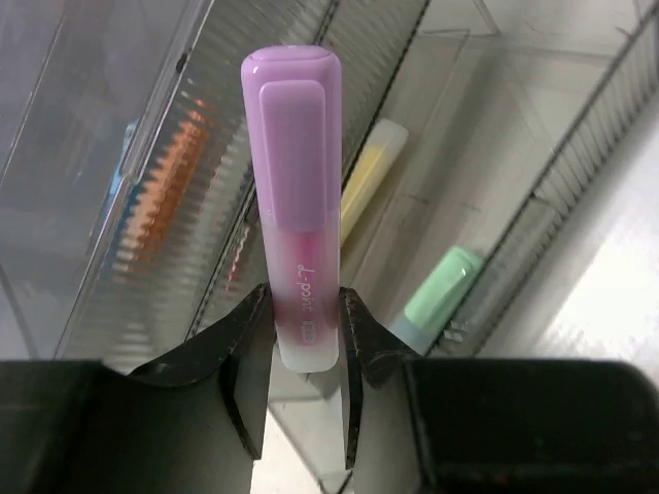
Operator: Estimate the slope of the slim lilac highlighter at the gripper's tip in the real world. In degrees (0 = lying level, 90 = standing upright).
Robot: 39 degrees.
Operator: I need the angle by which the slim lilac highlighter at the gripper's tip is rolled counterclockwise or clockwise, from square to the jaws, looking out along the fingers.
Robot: 1 degree counterclockwise.
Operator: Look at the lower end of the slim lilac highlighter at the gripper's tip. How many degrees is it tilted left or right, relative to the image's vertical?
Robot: 4 degrees right.
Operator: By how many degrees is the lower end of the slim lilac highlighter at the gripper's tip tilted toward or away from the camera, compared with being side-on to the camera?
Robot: 38 degrees away.
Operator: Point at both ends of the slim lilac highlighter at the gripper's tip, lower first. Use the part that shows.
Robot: (311, 371) and (287, 46)
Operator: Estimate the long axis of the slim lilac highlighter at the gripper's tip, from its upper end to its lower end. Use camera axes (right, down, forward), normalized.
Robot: x=0.02, y=0.80, z=0.60
